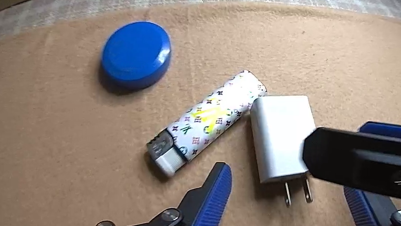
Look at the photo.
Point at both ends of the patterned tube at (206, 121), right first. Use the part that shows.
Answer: (258, 78) and (156, 164)
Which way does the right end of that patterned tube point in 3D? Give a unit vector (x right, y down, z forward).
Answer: [0.75, -0.60, 0.29]
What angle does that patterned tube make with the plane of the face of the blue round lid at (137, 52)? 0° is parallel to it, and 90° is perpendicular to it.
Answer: 1°
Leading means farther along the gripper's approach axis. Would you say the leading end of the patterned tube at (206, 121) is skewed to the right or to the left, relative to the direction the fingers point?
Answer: Right
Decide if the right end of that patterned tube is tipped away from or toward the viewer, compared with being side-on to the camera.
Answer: Away
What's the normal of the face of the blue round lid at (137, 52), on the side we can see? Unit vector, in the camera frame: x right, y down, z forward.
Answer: [0.06, -0.38, -0.92]
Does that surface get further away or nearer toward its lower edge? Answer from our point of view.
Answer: Nearer
